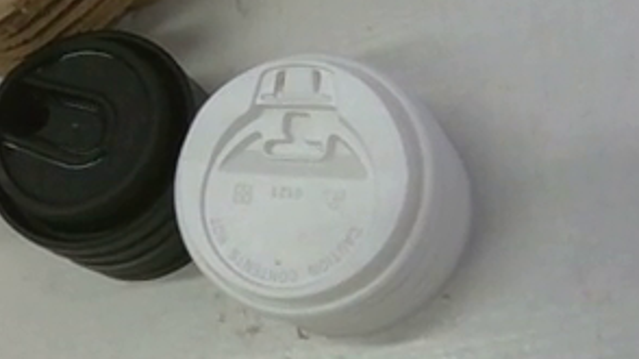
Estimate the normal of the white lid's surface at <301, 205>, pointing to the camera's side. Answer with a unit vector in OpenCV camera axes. x=-0.31, y=-0.18, z=-0.93
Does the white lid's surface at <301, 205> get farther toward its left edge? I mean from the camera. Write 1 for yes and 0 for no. 1
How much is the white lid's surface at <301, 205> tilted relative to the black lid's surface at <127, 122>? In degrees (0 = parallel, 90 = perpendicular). 13°.
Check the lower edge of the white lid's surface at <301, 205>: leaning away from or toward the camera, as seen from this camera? Toward.
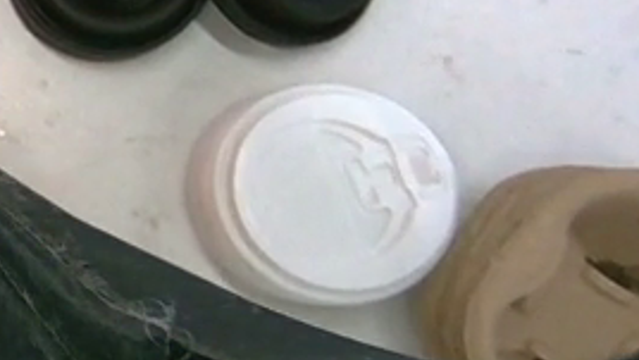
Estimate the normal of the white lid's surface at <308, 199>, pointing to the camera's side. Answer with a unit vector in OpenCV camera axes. x=0.21, y=-0.04, z=-0.98
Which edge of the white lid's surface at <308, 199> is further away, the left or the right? Right.
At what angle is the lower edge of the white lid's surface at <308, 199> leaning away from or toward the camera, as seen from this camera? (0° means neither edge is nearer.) 2° toward.
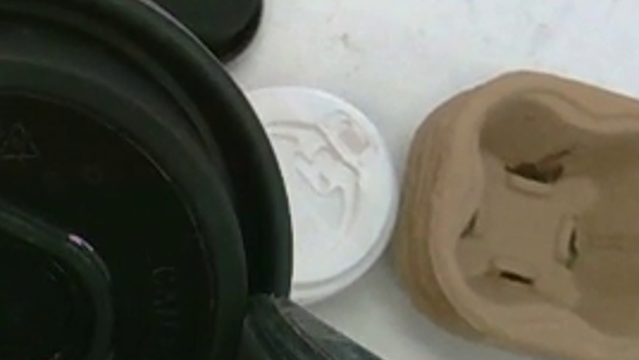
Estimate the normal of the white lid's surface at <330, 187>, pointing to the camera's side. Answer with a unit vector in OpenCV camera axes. x=0.11, y=-0.15, z=-0.98
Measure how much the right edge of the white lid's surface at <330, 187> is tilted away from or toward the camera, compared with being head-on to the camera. 7° away.
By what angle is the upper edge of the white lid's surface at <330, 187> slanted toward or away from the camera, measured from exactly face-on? 9° away.
